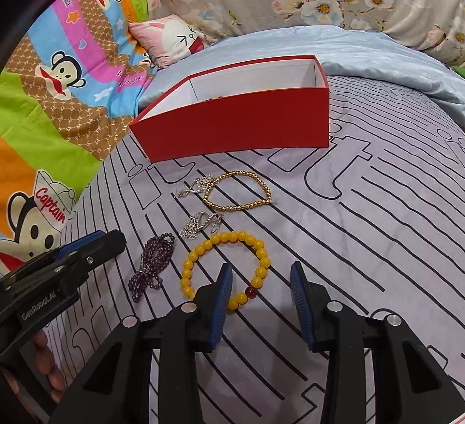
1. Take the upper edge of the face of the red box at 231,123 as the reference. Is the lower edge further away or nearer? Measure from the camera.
Further away.
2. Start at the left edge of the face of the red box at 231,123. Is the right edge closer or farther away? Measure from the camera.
Closer.
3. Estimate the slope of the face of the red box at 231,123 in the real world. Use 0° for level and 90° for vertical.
89°.
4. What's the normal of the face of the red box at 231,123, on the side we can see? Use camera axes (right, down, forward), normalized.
[-0.21, 0.83, -0.51]
